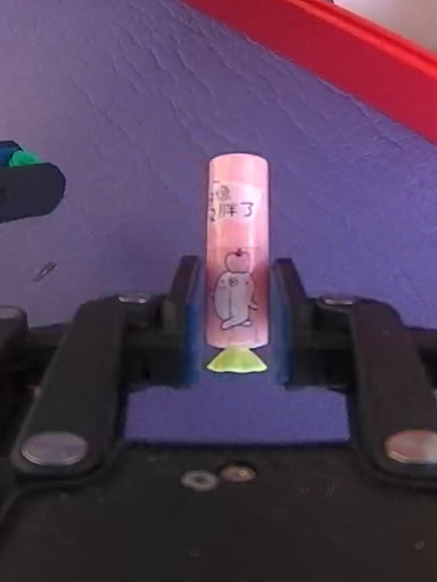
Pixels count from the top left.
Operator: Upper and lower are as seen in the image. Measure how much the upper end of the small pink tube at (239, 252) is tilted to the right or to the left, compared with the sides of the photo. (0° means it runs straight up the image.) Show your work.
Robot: Ends: upper (241, 154); lower (238, 349)
Result: 1° right.
